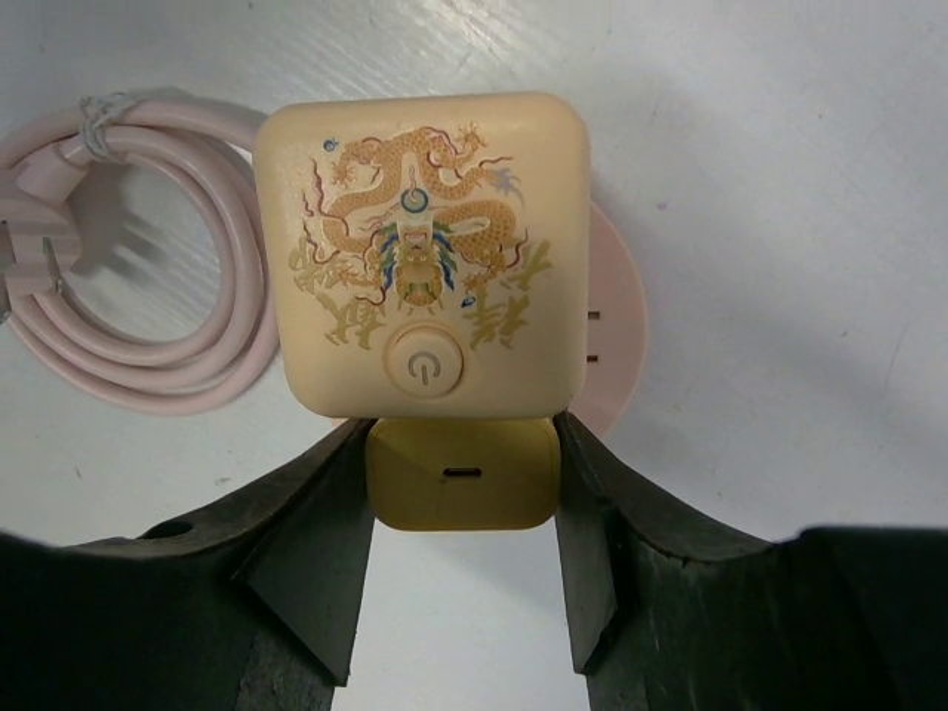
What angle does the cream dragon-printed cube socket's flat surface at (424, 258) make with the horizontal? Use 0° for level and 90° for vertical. 3 degrees
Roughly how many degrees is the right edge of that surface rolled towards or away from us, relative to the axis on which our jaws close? 0 degrees
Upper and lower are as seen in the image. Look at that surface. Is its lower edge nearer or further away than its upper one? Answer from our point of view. further away
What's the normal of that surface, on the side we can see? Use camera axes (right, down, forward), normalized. (-0.04, 0.34, -0.94)
